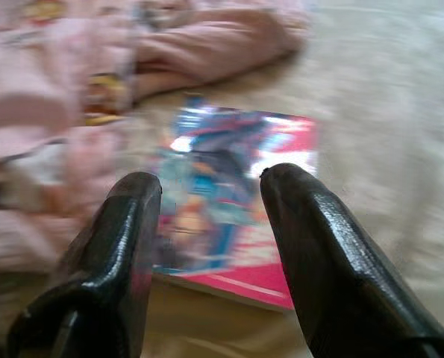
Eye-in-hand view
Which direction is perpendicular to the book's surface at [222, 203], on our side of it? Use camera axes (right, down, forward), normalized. [0.02, -0.66, -0.75]
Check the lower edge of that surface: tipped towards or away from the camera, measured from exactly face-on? towards
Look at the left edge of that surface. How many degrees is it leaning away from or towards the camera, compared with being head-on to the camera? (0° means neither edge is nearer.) 2° towards
